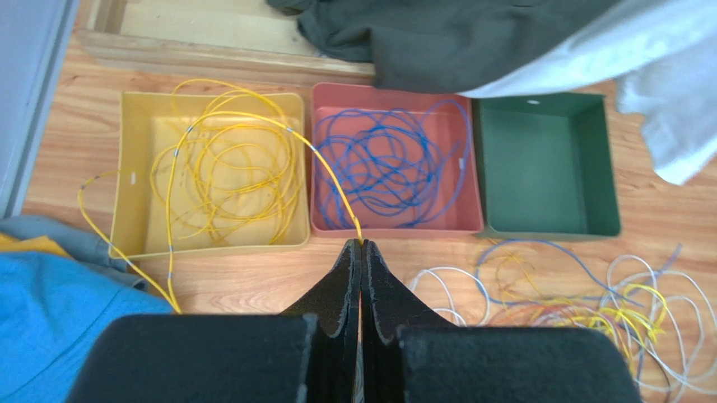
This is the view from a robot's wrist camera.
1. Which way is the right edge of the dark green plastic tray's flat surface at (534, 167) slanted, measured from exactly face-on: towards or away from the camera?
Away from the camera.
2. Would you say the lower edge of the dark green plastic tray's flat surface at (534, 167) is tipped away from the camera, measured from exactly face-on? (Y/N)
N
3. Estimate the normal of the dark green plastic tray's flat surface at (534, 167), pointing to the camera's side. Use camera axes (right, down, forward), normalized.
(0.13, -0.23, -0.97)
